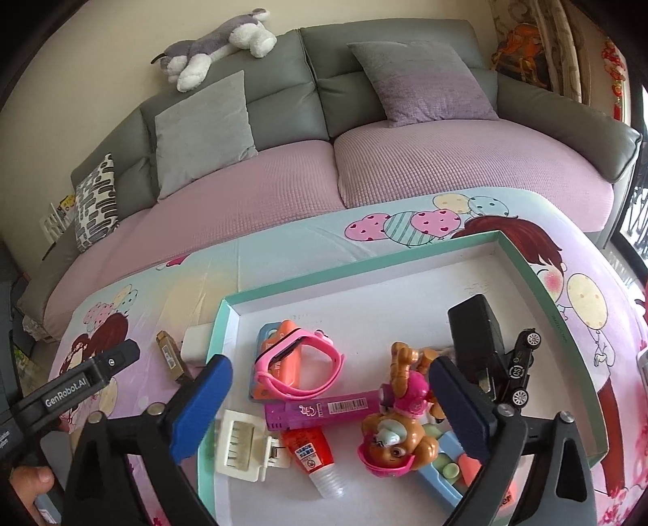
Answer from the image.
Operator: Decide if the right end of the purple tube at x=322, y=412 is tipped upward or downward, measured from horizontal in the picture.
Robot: upward
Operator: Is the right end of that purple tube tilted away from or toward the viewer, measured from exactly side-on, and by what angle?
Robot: 6 degrees away from the viewer
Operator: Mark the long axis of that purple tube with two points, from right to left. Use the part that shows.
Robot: x=380, y=401 and x=264, y=418
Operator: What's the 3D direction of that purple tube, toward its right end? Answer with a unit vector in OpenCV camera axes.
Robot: x=0.98, y=-0.07, z=0.17
